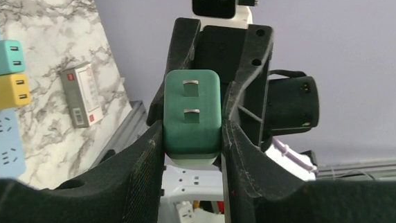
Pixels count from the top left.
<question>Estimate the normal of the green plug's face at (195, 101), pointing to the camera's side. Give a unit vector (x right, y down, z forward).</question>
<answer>[-0.01, -0.31, -0.95]</answer>
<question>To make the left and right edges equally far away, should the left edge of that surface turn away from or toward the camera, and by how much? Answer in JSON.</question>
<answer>{"turn": "toward", "degrees": 1}</answer>
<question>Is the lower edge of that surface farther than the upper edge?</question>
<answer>No</answer>
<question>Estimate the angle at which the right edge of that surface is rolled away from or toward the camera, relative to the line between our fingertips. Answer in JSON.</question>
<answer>{"direction": "none", "degrees": 0}</answer>
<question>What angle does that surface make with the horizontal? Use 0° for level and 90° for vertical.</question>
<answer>76 degrees</answer>
